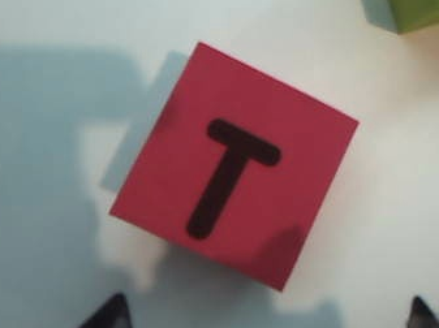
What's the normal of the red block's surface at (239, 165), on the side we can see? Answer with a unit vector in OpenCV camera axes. [-0.03, 0.03, -1.00]
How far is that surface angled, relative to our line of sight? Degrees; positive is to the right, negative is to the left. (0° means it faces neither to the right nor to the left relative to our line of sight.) 0
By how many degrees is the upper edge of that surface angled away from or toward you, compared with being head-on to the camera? 2° toward
